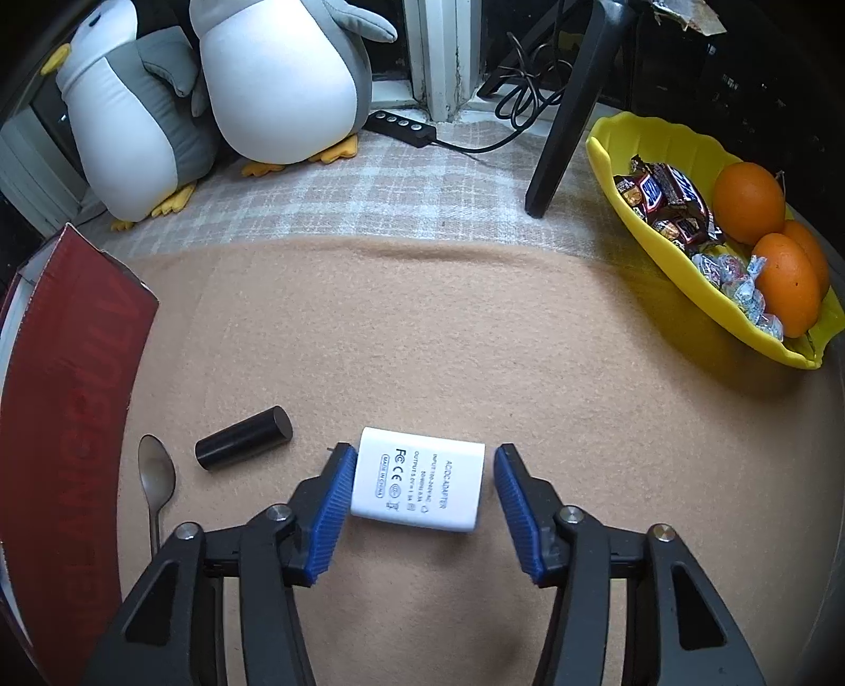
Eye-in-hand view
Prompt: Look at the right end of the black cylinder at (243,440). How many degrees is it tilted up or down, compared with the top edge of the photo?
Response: up by 22 deg

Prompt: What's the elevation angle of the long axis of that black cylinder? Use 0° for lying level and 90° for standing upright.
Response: 1 deg

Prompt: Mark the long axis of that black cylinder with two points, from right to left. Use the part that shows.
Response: (290,421) and (197,459)

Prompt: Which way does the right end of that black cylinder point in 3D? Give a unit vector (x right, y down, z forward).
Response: (0.92, -0.38, 0.08)

